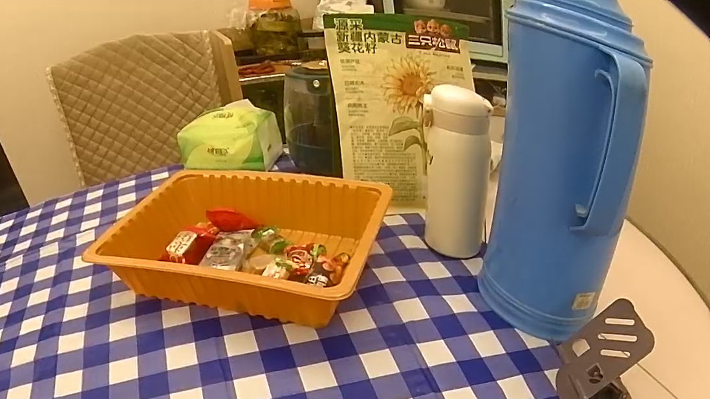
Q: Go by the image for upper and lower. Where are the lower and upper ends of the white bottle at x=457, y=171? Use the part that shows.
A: x=453, y=258 and x=455, y=84
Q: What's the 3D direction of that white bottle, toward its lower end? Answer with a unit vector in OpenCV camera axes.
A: (0.04, 0.91, 0.42)
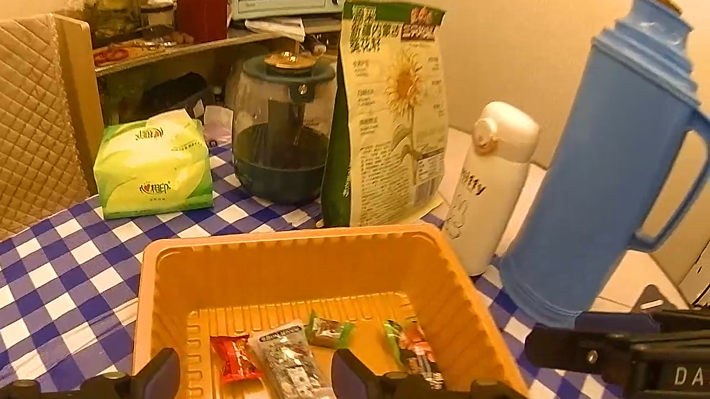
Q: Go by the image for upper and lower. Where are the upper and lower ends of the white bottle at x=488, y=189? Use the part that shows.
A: x=512, y=104 and x=459, y=271
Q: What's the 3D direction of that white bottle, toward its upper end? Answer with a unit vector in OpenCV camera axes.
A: (0.12, -0.83, -0.54)
